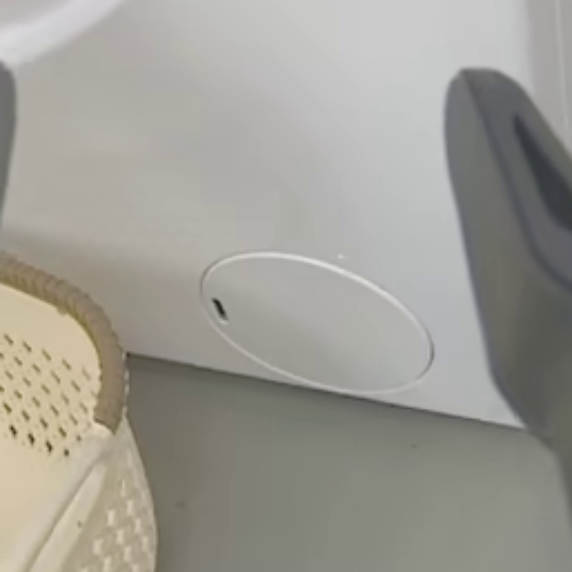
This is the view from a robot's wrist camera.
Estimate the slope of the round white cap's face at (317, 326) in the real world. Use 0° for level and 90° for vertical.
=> 89°
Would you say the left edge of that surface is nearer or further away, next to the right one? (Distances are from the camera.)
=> further away
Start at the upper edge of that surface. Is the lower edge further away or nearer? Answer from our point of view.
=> further away
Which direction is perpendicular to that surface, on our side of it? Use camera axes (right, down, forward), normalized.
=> [-0.29, 0.82, -0.50]
